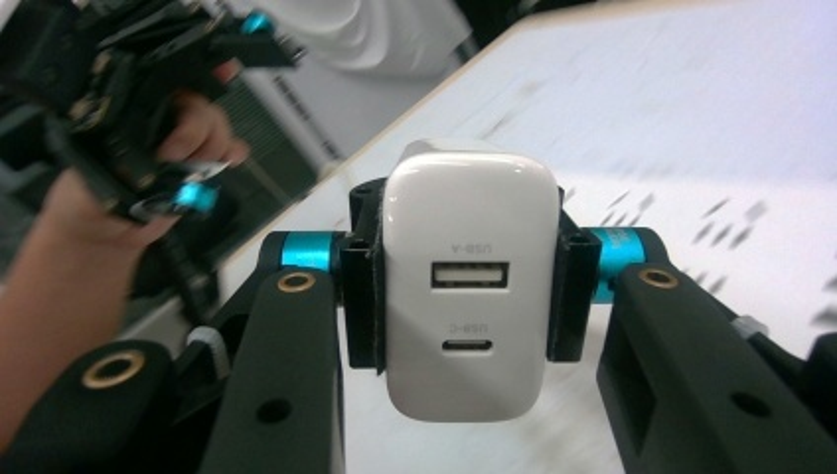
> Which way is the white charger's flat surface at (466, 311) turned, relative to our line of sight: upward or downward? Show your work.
Normal (right, down, forward): (-0.02, 0.25, -0.97)
Result: downward
